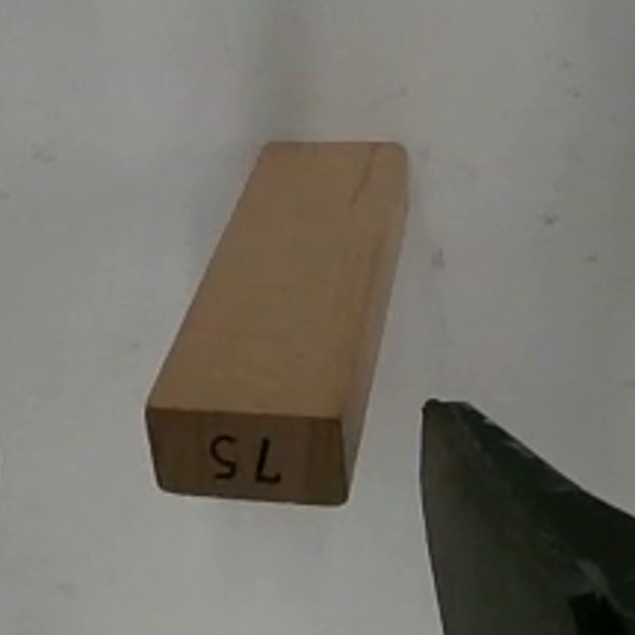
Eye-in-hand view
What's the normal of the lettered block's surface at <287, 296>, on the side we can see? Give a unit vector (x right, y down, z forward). (-0.05, -0.82, -0.56)
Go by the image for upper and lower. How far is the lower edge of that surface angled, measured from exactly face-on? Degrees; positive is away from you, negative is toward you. -57
